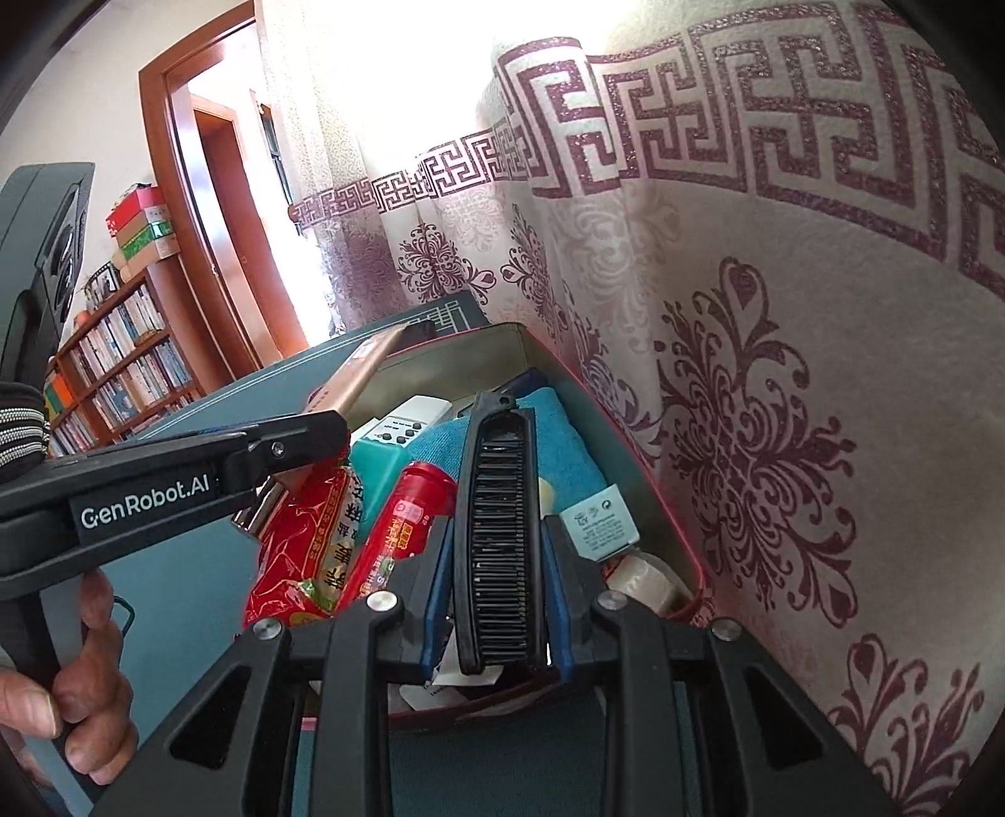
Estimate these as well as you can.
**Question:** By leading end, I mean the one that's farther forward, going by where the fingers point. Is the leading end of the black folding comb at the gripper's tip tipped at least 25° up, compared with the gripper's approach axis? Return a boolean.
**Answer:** True

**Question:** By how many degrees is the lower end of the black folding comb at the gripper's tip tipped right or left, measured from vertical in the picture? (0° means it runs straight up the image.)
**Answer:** Left by 1°.

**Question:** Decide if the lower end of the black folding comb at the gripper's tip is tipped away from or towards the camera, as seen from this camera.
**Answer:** Towards.

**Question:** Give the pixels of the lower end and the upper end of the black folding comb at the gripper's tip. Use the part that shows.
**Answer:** [494, 674] and [501, 393]

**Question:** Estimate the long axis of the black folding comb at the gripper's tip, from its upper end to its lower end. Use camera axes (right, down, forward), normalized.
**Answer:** (-0.02, 0.81, -0.58)

